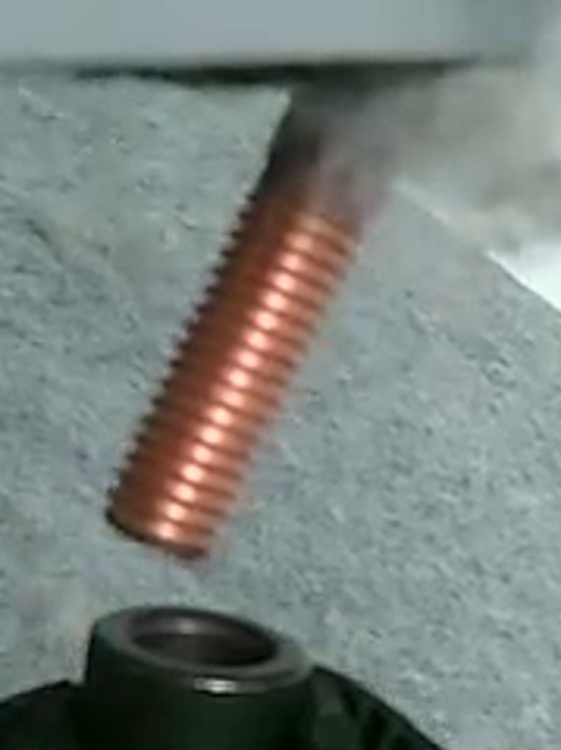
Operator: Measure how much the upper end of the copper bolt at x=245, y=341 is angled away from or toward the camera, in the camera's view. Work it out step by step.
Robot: Ends: upper x=351, y=137; lower x=142, y=541
Axis, lower to upper (right, down, forward): (0.46, -0.89, 0.06)
Result: 4° away from the camera
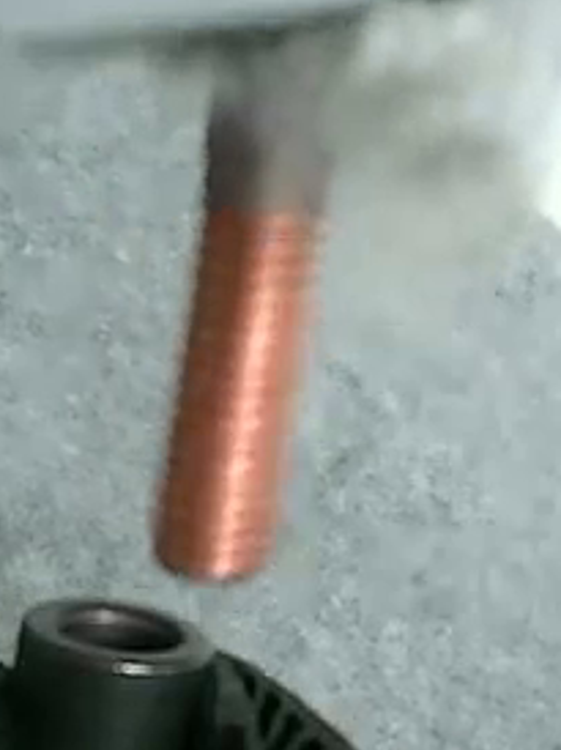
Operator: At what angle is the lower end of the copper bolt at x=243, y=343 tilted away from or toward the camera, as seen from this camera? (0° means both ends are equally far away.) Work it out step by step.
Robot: Ends: lower x=209, y=580; upper x=279, y=95
Axis, upper to lower (right, down, forward): (-0.15, 0.96, 0.23)
Result: 13° away from the camera
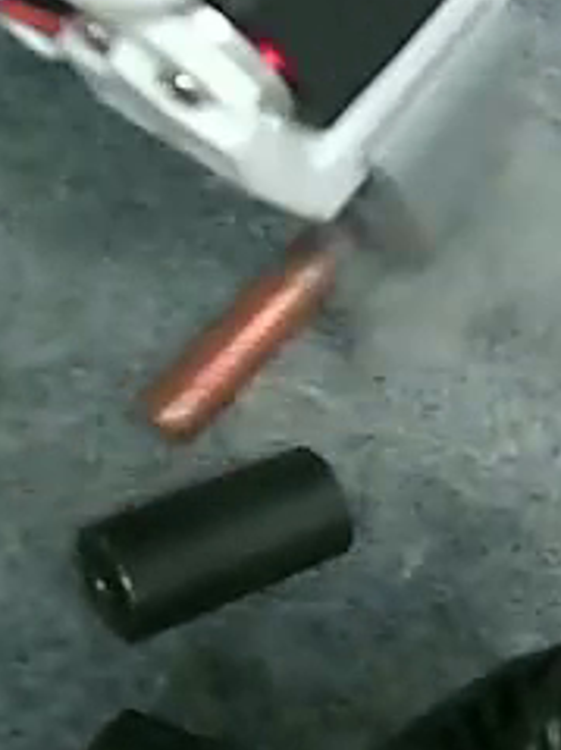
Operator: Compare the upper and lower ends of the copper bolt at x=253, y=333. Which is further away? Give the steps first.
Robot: Ends: upper x=340, y=236; lower x=162, y=433
Axis, lower to upper (right, down, forward): (0.60, -0.73, 0.31)
Result: The upper end
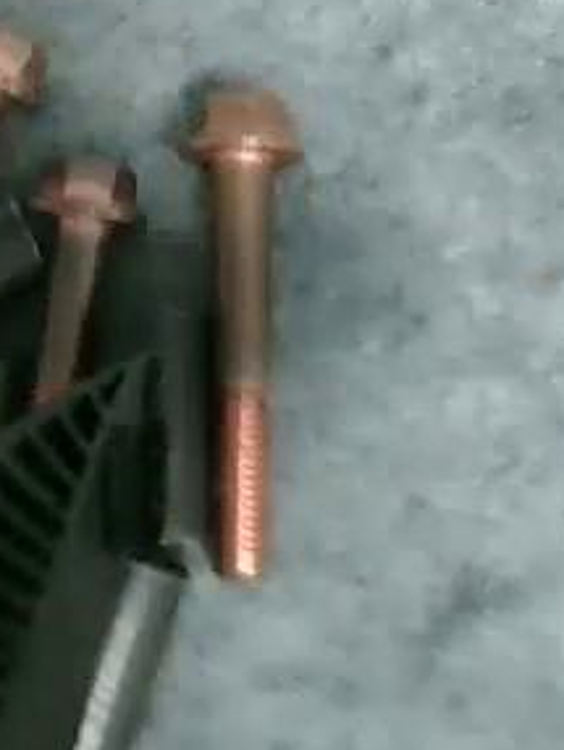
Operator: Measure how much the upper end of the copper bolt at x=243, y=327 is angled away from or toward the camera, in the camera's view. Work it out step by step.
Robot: Ends: upper x=238, y=90; lower x=249, y=578
Axis, lower to upper (right, down, forward): (-0.03, -1.00, 0.03)
Result: 4° away from the camera
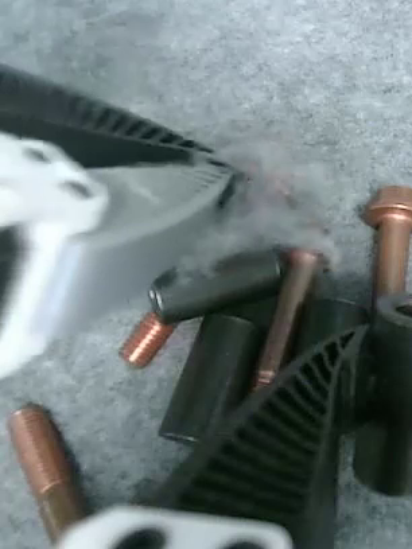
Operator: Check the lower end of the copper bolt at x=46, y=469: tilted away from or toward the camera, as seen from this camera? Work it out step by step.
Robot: Ends: lower x=71, y=533; upper x=22, y=406
Axis, upper to lower (right, down, forward): (0.41, 0.68, -0.61)
Result: Toward the camera
